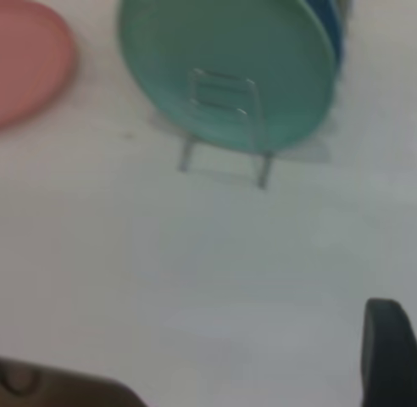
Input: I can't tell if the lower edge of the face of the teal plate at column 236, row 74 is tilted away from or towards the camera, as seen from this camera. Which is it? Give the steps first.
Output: Normal (right, down, forward): (-0.28, 0.75, -0.60)
Result: Away
